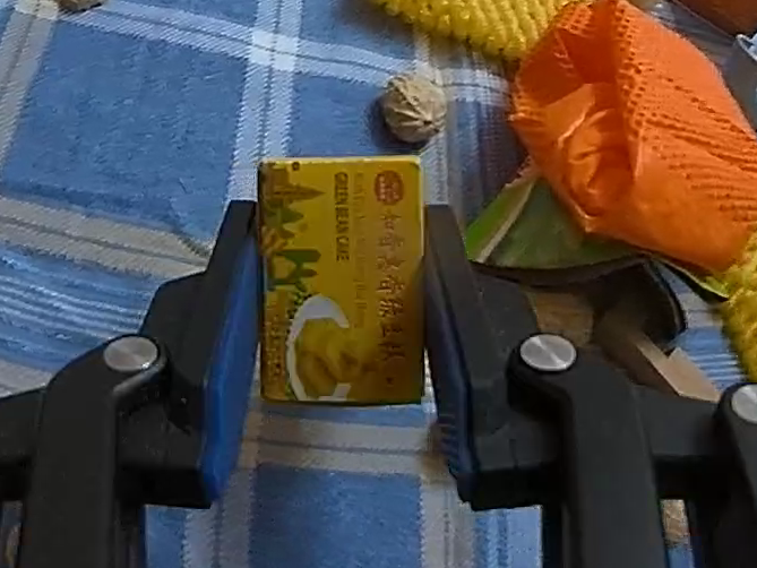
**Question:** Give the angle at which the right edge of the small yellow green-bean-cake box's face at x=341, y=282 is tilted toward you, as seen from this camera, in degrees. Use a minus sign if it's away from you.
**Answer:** 3

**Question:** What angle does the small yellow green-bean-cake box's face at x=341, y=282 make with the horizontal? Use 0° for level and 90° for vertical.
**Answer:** 32°

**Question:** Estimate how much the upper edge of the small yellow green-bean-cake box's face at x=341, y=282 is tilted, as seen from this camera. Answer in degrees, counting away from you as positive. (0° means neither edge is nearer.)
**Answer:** -5

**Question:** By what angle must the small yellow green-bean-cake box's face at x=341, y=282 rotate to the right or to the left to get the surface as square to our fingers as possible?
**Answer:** turn it right by 3°

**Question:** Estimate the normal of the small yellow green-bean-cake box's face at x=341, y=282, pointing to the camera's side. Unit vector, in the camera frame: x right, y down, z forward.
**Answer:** x=0.01, y=0.08, z=-1.00

